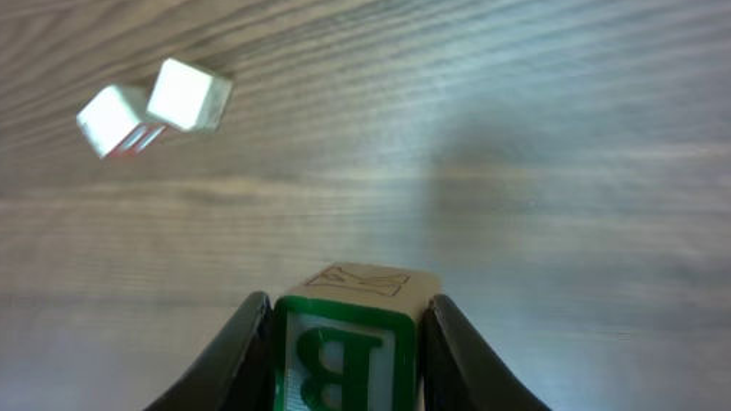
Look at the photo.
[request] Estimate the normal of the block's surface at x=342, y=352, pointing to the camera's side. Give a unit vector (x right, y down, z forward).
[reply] [-0.21, 0.17, -0.96]
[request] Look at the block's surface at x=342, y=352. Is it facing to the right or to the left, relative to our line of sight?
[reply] Left.
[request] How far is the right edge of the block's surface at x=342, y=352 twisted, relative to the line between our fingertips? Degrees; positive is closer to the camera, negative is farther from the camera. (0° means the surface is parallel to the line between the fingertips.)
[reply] 14
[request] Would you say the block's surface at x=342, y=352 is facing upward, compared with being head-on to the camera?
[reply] Nope.
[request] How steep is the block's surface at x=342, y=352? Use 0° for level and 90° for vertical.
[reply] 2 deg.
